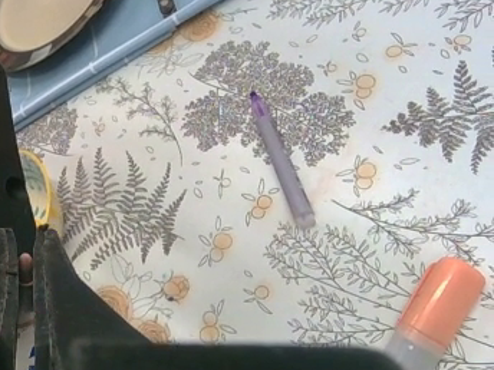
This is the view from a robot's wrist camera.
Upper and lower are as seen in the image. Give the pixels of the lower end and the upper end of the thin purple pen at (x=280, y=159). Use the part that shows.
(x=309, y=227) and (x=251, y=92)
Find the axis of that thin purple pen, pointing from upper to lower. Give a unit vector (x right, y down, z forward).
x=0.29, y=0.84, z=-0.46
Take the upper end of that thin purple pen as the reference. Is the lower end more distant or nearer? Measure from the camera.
Nearer.
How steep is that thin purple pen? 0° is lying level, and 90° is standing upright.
1°.
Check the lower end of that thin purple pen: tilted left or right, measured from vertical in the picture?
Right.
